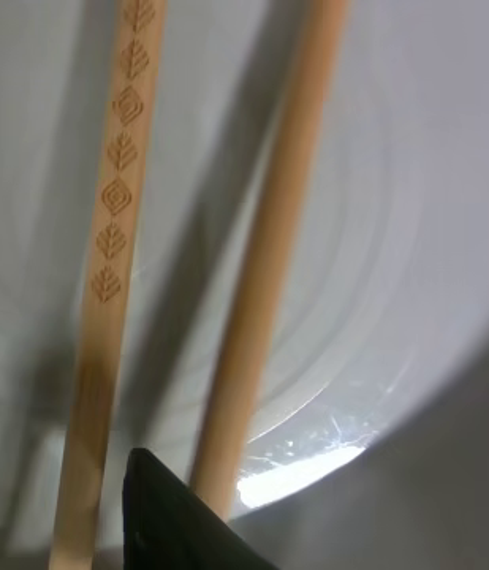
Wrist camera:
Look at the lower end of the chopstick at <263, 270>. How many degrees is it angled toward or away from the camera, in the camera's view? 10° away from the camera.
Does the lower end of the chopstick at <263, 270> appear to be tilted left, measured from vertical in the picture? Yes.
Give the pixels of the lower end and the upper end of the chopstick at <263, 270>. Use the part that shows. <202, 510> and <329, 0>
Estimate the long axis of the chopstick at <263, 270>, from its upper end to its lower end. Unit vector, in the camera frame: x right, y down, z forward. (-0.21, 0.96, 0.17)
